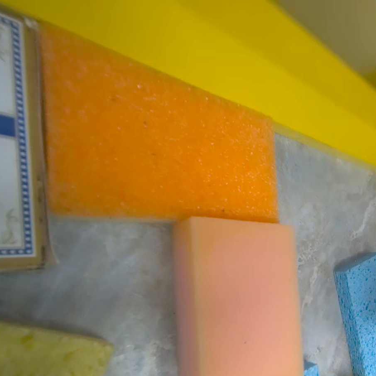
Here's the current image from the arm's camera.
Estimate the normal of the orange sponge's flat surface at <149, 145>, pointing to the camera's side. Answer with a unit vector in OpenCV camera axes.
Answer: [0.41, -0.23, -0.88]
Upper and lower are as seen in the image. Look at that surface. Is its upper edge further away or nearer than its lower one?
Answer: Further away
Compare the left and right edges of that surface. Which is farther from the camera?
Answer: Right
